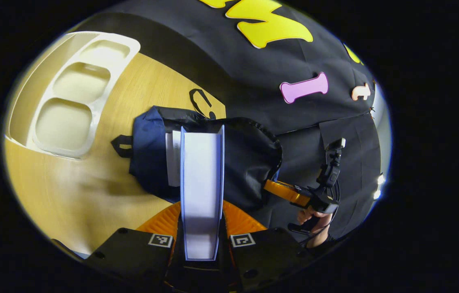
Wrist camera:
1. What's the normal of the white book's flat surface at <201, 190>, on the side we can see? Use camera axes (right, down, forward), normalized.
(0.23, -0.15, -0.96)
